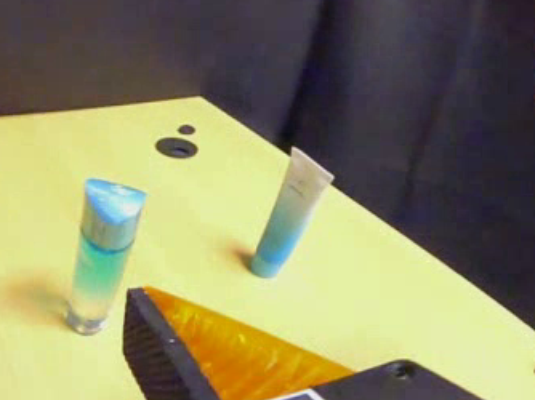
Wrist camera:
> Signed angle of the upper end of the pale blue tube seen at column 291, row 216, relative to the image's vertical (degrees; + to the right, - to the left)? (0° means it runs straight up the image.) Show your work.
Ends: upper column 317, row 153; lower column 261, row 277
Result: 24
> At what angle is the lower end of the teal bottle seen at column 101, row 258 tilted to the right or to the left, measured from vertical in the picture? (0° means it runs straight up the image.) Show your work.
Ends: lower column 83, row 334; upper column 117, row 181
Result: 13° left
